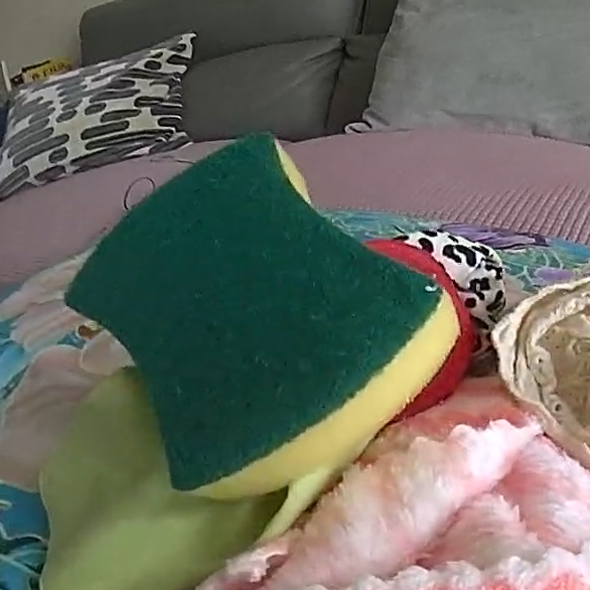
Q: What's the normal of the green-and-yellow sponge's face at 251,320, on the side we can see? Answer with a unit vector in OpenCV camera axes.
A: (-0.37, -0.46, -0.81)
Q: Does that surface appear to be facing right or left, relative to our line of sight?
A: Left.
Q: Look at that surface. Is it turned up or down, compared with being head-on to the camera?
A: Up.
